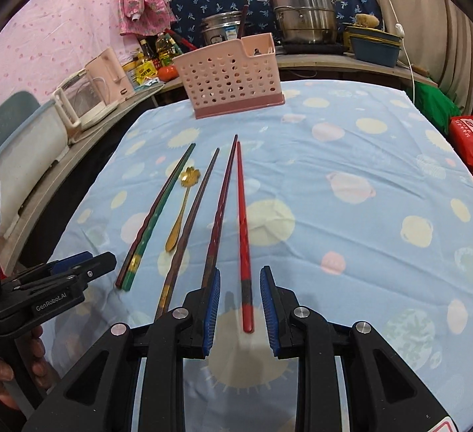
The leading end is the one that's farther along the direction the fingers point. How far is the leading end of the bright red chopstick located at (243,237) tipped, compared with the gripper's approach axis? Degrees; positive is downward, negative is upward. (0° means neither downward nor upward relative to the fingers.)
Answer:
-37
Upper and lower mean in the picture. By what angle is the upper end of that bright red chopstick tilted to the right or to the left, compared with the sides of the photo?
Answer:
left by 3°
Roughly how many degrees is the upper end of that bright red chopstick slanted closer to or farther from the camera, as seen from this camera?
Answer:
farther by 43°
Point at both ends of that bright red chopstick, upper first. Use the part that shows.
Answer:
(238,141) and (248,333)
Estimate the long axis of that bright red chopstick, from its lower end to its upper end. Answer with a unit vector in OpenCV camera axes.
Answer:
x=-0.02, y=-0.77, z=0.64
